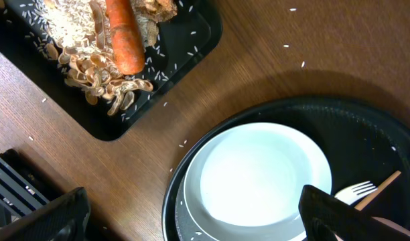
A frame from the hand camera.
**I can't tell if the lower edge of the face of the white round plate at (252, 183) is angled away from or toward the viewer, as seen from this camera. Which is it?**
away

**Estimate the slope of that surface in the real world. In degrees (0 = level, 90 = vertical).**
1 deg

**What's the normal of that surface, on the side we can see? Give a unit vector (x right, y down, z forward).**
x=0.00, y=0.27, z=-0.96

